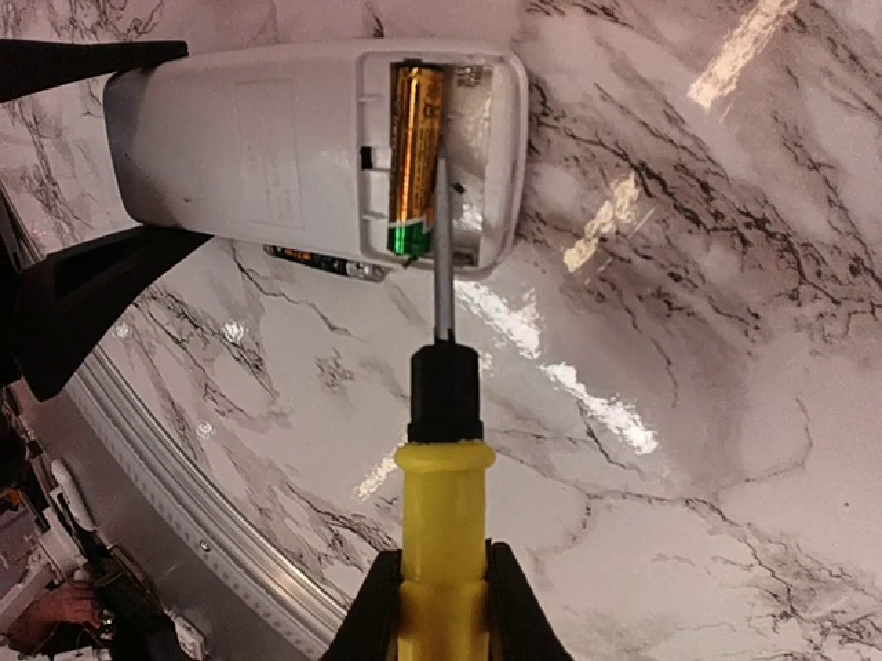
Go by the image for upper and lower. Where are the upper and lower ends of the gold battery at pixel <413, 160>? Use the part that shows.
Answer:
<415, 63> and <411, 256>
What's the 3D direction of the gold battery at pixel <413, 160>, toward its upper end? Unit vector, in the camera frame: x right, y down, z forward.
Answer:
(0.04, -0.90, -0.42)
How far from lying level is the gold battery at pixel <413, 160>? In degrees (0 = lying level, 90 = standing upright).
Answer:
0°
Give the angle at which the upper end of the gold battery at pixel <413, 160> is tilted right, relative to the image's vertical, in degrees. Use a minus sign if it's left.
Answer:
1
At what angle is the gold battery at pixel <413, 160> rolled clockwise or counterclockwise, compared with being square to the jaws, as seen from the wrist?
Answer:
2° clockwise
